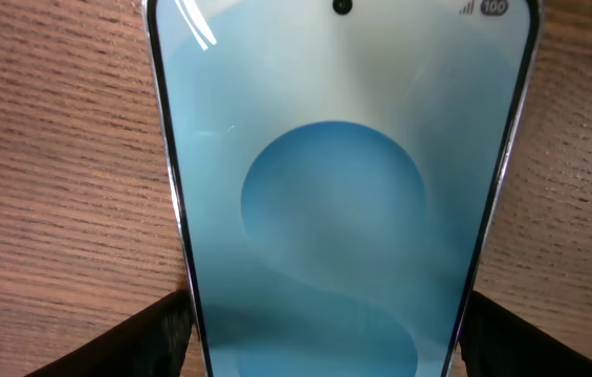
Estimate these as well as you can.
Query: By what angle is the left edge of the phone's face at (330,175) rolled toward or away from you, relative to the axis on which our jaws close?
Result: Toward me by 1°
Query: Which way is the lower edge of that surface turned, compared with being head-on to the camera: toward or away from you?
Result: Away from me
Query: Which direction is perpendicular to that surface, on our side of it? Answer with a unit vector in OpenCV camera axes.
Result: (-0.08, 0.38, -0.92)
